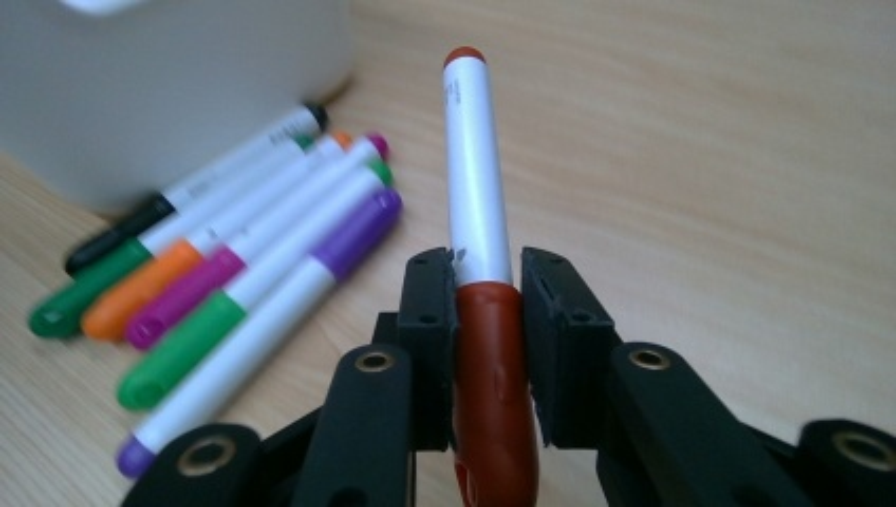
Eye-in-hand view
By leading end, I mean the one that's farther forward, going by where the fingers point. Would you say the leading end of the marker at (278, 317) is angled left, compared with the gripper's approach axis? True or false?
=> false
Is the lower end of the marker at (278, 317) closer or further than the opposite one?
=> closer
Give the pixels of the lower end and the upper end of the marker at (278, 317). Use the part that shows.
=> (123, 473) and (398, 195)
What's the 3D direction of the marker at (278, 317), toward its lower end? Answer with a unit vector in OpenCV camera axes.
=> x=-0.57, y=0.68, z=-0.45
